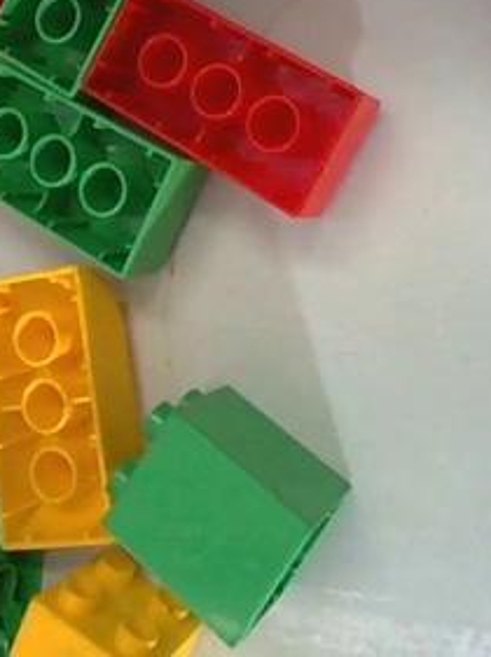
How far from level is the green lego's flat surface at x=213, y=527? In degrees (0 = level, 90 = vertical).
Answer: 1°
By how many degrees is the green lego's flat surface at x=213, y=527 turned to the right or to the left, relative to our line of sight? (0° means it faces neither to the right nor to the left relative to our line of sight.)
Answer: to the left by 24°
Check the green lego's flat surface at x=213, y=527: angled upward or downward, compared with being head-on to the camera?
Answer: downward
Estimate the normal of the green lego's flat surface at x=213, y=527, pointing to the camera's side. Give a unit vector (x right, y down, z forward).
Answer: (-0.35, 0.12, -0.93)
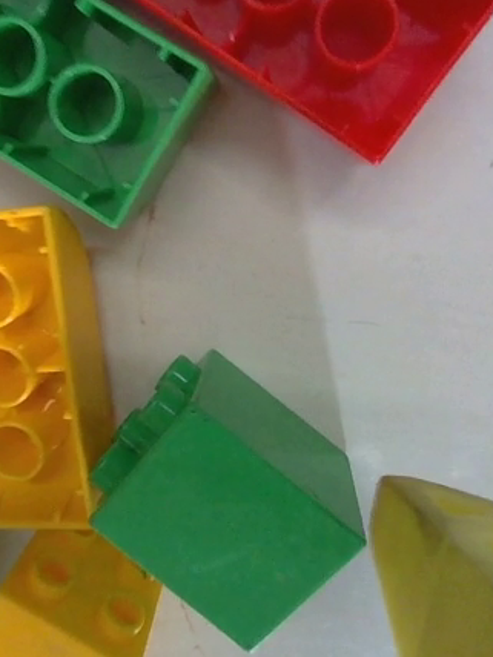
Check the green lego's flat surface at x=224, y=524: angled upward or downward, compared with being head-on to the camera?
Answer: downward
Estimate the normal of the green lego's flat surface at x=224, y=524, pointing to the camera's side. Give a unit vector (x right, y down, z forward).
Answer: (-0.05, 0.27, -0.96)
